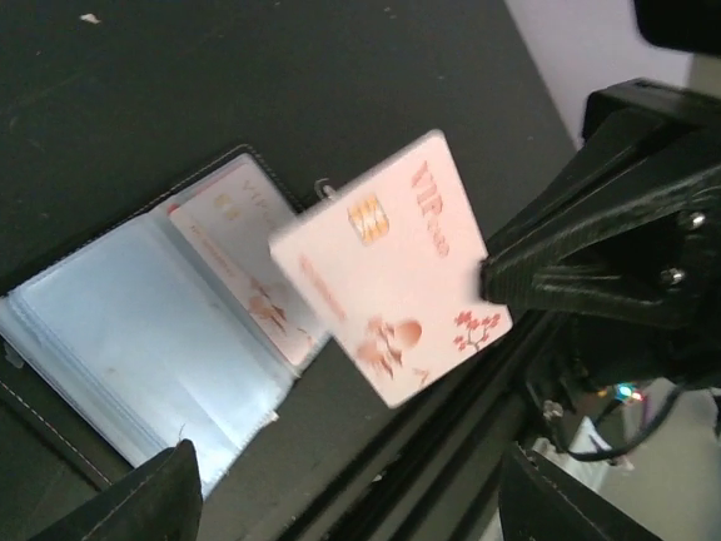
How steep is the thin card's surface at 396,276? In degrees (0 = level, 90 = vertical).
52 deg

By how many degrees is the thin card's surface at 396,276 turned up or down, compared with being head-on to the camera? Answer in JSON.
{"direction": "down", "degrees": 33}

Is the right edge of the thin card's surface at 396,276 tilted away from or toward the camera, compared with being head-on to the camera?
away

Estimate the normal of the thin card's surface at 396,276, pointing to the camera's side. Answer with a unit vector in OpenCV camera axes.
(0.35, 0.49, -0.80)

